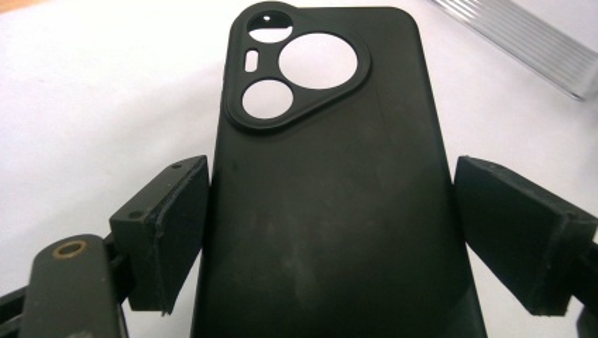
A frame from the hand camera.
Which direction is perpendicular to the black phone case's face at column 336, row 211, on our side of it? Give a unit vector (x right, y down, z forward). x=-0.04, y=-0.36, z=-0.93
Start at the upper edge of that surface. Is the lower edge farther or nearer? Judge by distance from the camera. Nearer.
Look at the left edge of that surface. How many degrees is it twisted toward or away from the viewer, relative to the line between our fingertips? 2 degrees away from the viewer.
